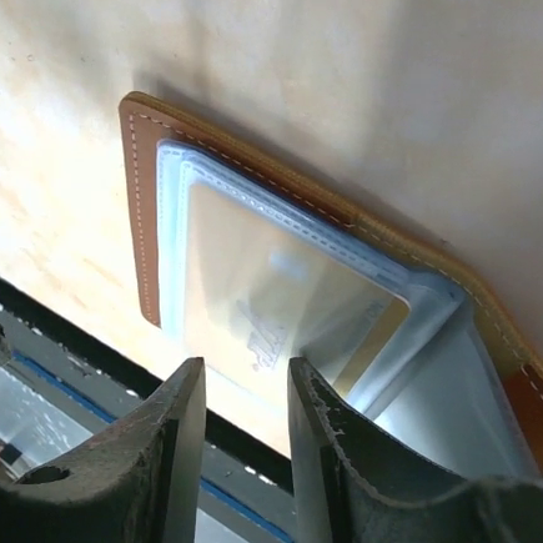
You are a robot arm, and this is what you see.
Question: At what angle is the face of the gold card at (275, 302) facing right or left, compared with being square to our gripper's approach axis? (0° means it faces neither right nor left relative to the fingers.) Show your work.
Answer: Normal (right, down, forward): x=-0.52, y=0.65, z=-0.56
Fingers: x=-0.01, y=-0.74, z=0.67
Result: 32° left

